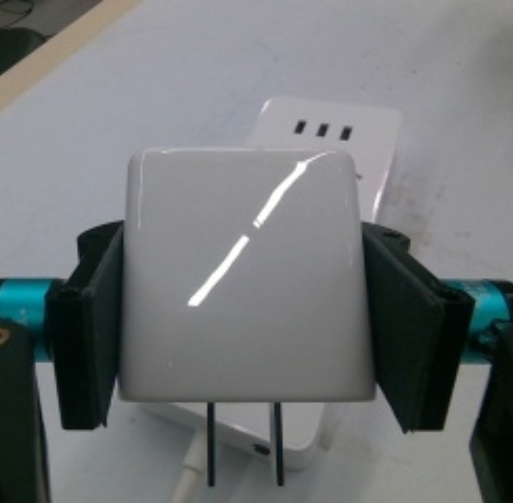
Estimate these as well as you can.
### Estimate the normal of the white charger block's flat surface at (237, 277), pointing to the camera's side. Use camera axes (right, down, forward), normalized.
x=0.09, y=-0.22, z=-0.97

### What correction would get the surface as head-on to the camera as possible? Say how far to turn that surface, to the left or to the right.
Turn it 3 degrees to the left.

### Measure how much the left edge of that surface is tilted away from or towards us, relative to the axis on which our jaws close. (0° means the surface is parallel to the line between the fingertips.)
2 degrees away from us.

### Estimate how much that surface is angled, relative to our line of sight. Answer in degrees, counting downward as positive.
-10

